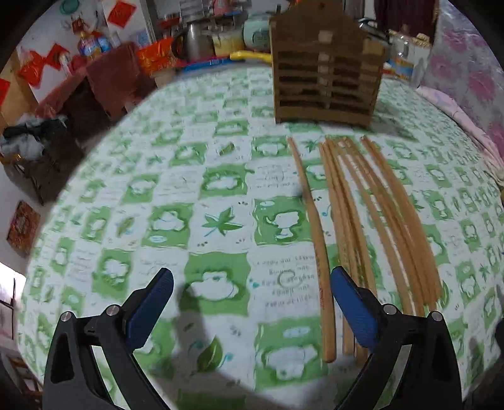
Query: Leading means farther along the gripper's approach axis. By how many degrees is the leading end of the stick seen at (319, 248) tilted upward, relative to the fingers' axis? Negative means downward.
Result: 39
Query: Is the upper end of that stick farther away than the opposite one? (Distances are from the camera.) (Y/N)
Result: Y
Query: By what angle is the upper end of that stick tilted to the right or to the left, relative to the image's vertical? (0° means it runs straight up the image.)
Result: Left by 10°
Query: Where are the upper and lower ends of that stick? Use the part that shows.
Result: (291, 136) and (331, 362)
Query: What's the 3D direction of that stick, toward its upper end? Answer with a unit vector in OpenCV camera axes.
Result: x=0.00, y=-0.78, z=0.63
